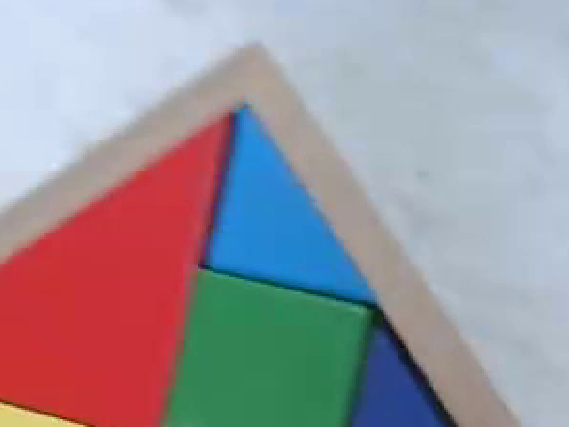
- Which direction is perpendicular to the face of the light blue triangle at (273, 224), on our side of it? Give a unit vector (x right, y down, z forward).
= x=-0.15, y=-0.27, z=-0.95
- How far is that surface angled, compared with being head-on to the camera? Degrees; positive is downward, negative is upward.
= -15
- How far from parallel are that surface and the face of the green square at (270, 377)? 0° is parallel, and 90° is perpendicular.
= 2 degrees
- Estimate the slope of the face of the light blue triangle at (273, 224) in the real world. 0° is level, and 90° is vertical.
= 1 degree
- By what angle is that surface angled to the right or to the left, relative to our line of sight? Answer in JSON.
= {"direction": "left", "degrees": 10}
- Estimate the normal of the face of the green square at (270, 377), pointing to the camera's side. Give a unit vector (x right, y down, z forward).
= x=-0.16, y=-0.24, z=-0.96
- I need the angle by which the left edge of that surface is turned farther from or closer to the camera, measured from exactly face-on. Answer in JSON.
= {"direction": "farther", "degrees": 10}
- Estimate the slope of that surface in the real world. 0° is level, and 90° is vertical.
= 1 degree
